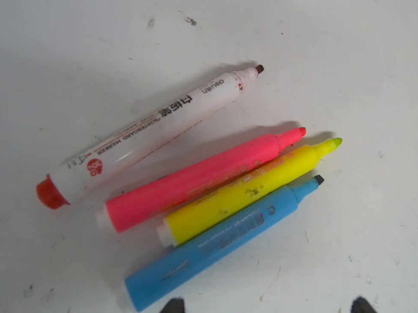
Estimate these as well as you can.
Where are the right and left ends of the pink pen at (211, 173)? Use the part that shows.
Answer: (305, 129) and (103, 223)
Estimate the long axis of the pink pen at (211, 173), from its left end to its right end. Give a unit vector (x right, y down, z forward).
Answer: x=0.90, y=-0.37, z=0.24
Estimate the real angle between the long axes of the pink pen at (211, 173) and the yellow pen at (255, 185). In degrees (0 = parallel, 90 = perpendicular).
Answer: 1 deg.
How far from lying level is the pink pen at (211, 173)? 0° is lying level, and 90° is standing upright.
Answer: 0 deg.
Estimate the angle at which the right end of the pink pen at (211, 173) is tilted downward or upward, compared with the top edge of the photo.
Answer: 25 deg up.
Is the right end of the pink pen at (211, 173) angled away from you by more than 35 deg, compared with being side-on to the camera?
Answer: No.
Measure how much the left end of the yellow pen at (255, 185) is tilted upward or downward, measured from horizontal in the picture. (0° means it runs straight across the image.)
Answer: 29 deg down.
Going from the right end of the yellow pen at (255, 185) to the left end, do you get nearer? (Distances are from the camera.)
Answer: Yes.
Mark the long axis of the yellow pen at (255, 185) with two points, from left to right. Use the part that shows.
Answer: (165, 235) and (340, 138)
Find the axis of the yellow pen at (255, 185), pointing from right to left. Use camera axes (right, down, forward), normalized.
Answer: x=-0.89, y=0.39, z=-0.25
